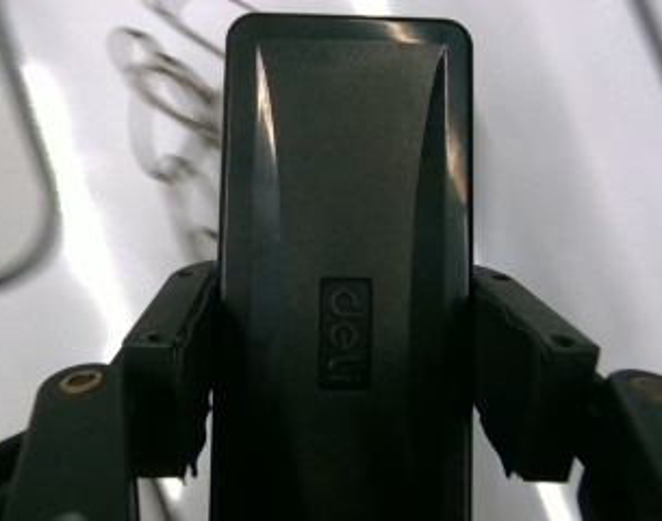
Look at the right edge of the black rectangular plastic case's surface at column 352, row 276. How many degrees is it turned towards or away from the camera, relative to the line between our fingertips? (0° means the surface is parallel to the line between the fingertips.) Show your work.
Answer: Normal (right, down, forward): x=0.07, y=-0.07, z=-1.00
Line between the fingertips: x=1.00, y=0.01, z=0.10
Result: towards the camera by 2°
